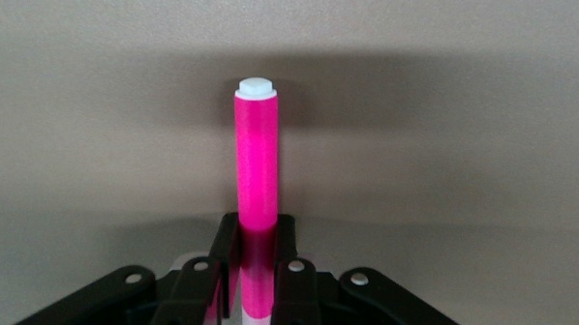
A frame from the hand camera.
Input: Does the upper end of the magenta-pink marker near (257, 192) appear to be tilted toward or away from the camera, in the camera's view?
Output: toward the camera
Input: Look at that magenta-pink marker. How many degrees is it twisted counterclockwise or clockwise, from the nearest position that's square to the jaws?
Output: clockwise by 2°
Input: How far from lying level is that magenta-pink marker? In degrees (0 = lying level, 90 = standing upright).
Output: 1°
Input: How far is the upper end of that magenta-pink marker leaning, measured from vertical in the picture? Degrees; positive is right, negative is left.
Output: 0
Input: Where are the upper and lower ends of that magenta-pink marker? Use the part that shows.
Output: (256, 77) and (258, 324)
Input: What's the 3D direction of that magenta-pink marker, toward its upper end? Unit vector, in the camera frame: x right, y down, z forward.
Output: x=0.03, y=-0.88, z=-0.47
